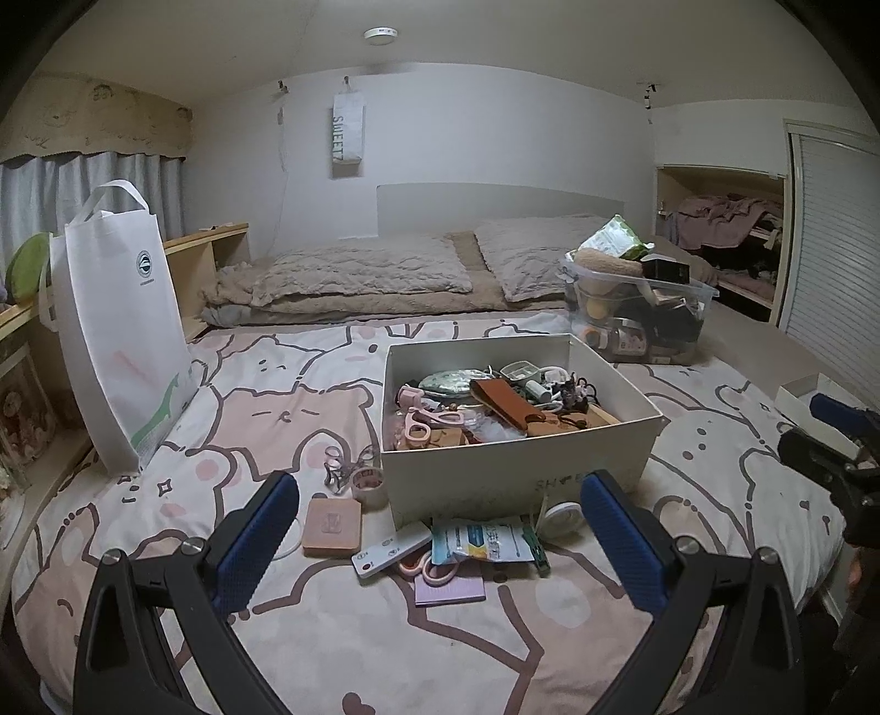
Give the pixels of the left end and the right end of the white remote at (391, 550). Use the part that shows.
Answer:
(354, 571) and (427, 527)
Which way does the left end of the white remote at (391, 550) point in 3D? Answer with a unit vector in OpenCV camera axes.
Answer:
[-0.81, 0.39, -0.43]
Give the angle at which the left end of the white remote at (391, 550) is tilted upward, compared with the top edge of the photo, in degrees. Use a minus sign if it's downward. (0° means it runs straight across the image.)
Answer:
-31
